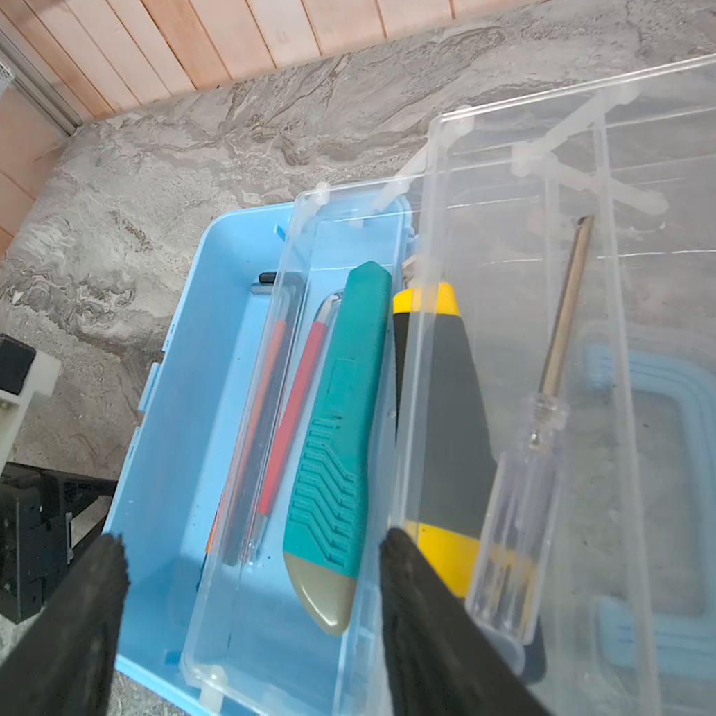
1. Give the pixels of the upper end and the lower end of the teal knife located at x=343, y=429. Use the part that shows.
x=373, y=261 and x=307, y=625
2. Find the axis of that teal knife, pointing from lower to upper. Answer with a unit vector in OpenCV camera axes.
(0.18, -0.90, 0.39)
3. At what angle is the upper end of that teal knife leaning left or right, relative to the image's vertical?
right by 10°
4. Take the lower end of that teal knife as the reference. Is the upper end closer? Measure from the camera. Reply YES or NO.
NO
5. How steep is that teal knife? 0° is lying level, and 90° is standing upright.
2°
